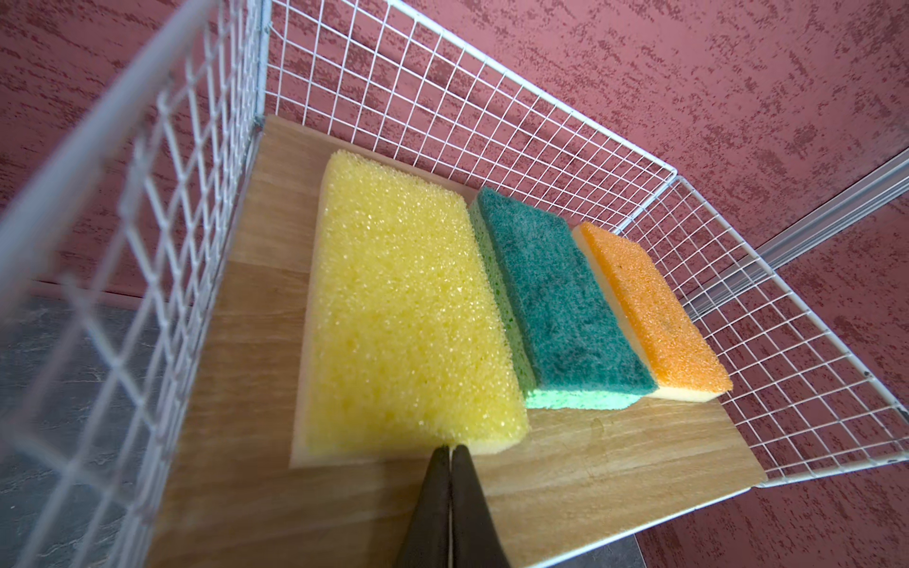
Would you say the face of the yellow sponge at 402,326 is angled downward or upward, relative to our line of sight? up
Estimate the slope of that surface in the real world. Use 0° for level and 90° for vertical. 2°
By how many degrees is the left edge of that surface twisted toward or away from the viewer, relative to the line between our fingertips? toward by 27°
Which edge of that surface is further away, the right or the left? right
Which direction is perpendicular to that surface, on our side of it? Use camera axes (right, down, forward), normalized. (0.46, -0.58, -0.67)
